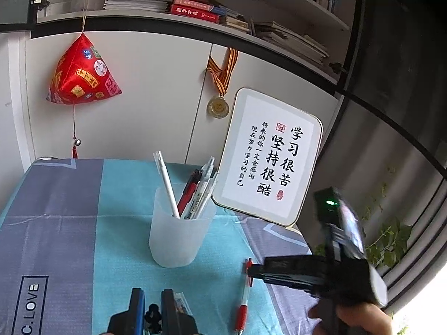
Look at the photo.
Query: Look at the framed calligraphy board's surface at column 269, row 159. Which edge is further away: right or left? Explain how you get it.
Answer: Normal (right, down, forward): x=0.13, y=0.06, z=-0.99
Result: the right edge
